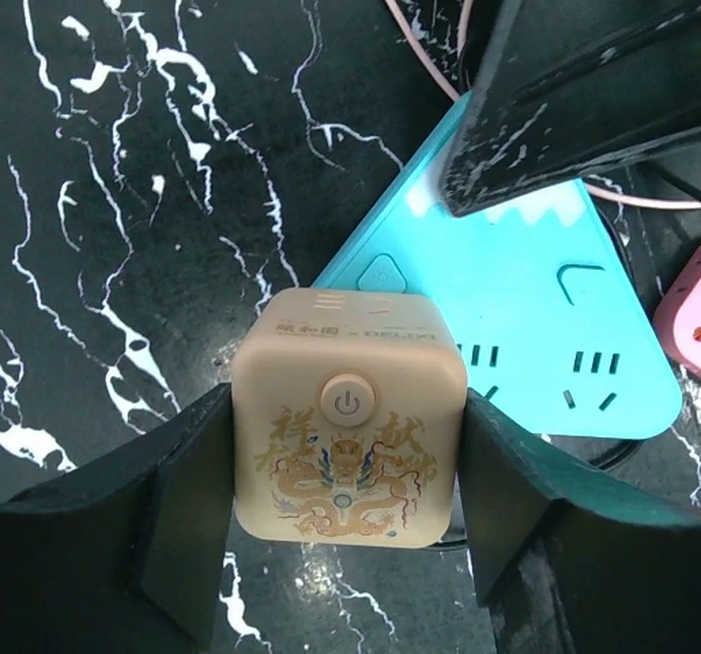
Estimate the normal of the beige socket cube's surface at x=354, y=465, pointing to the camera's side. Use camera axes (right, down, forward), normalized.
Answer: [-0.03, 0.23, -0.97]
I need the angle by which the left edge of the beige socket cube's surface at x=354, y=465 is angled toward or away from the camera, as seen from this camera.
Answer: 1 degree away
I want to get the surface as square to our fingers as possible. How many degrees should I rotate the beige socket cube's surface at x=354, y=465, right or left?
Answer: turn it 1 degree right
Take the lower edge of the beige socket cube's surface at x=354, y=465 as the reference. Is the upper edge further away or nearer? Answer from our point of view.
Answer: nearer
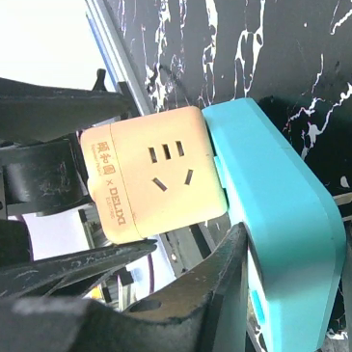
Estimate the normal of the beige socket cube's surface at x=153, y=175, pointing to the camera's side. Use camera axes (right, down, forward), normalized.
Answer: [-0.12, -0.13, -0.98]
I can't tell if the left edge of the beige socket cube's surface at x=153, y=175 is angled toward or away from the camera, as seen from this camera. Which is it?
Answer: away
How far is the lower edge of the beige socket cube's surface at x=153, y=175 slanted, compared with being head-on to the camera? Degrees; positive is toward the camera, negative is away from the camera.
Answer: 8
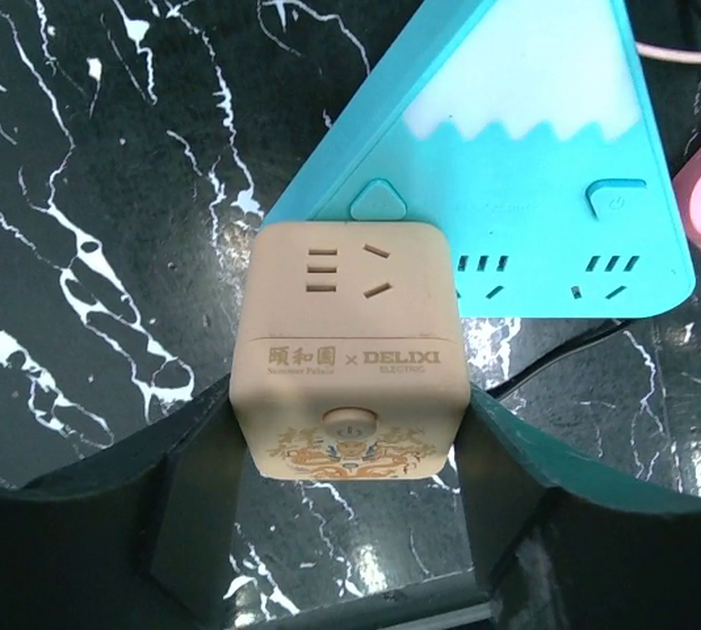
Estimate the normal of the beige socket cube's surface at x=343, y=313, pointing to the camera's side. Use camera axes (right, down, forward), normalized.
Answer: [-0.01, -0.60, -0.80]
